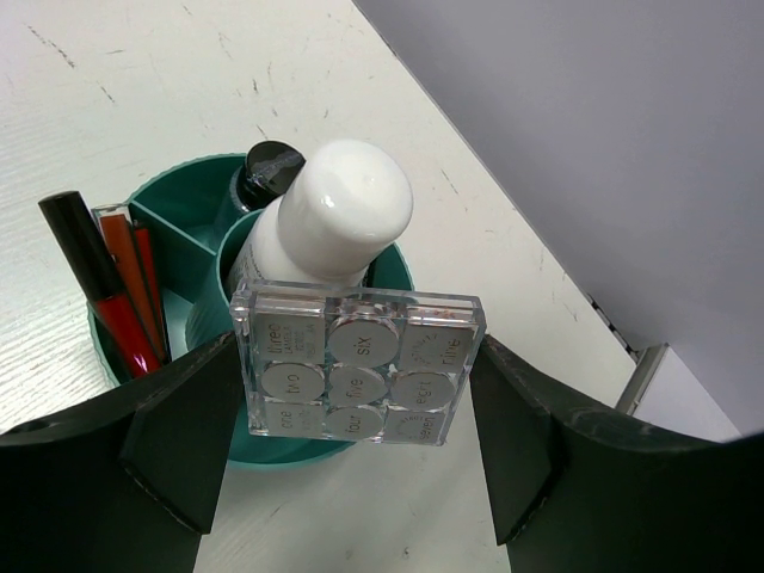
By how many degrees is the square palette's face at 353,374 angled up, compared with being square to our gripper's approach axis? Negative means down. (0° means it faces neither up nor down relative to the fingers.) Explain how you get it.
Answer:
Normal (right, down, forward): x=0.02, y=0.62, z=-0.79
Fingers: x=0.00, y=-0.77, z=0.64
Result: 12
